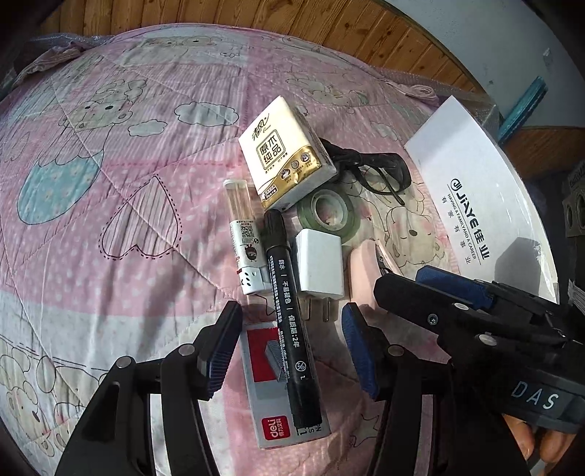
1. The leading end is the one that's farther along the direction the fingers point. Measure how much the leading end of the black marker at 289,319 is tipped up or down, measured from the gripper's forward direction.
Up by 43 deg
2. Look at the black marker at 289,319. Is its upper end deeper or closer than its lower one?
Deeper
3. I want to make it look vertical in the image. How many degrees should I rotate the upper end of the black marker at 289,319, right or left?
Turn it right by 10 deg
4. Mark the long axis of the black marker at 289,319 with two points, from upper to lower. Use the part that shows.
270,209 and 310,426
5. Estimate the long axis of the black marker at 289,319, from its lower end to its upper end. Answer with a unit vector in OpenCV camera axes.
x=-0.17, y=-0.82, z=0.55
